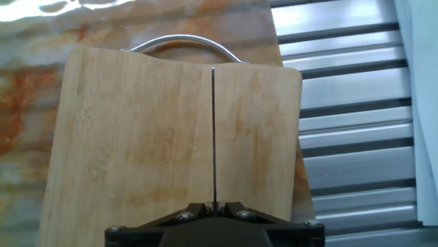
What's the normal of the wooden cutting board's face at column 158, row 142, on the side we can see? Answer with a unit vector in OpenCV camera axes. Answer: (-0.05, -0.08, -1.00)
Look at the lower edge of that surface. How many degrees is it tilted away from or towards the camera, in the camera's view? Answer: 1° towards.
